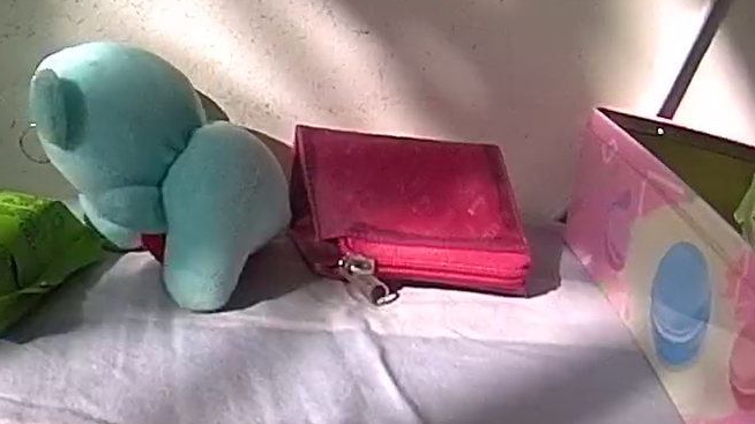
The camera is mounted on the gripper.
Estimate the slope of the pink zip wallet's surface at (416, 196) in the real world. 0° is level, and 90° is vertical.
29 deg

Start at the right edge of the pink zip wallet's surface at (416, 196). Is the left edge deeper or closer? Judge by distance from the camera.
closer

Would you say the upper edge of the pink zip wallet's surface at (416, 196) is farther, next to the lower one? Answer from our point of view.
yes

